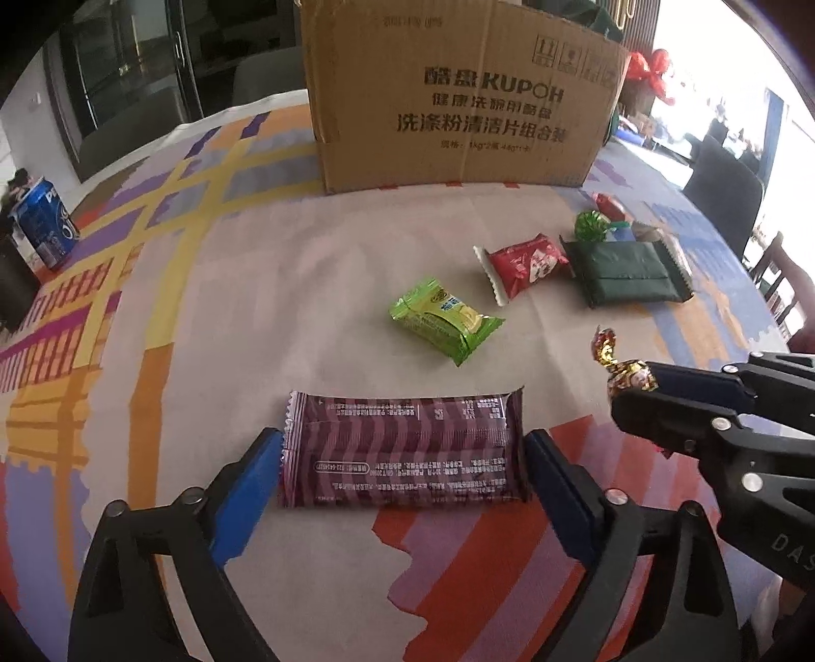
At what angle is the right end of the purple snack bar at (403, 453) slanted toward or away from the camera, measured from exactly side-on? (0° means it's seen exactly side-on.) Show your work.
Ends: right (525, 448); left (280, 447)
Axis, left to right (right, down, forward): (1.00, -0.01, -0.02)
Result: Toward by 2 degrees.
